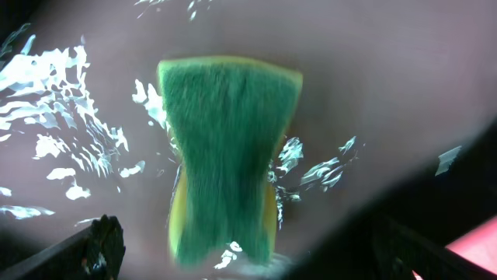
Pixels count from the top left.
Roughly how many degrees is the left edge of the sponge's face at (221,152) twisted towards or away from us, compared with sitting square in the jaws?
towards us by 6°
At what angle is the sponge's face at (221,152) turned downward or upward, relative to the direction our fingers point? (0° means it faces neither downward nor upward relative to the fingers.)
upward by 5°
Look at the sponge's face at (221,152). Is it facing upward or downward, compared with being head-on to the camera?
downward
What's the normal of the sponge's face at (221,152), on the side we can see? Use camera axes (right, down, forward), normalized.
(0.09, 0.36, -0.93)
